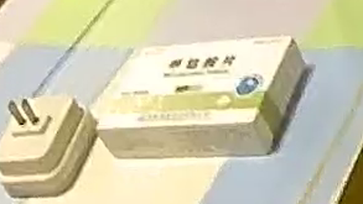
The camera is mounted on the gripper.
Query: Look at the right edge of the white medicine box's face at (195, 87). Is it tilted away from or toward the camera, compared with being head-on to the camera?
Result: toward the camera
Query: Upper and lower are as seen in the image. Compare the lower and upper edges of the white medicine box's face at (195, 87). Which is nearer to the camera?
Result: the lower edge
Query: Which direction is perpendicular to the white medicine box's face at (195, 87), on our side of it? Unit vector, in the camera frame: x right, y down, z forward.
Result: [-0.44, -0.71, -0.56]
